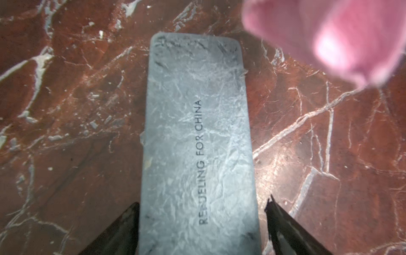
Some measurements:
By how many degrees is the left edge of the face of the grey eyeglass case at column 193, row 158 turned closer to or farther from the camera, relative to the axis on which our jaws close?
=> 7° closer to the camera
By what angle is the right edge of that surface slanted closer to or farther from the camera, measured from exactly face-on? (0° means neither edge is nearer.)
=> 3° farther from the camera
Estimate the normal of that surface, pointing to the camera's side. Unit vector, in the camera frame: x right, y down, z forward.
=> x=0.11, y=-0.23, z=-0.97
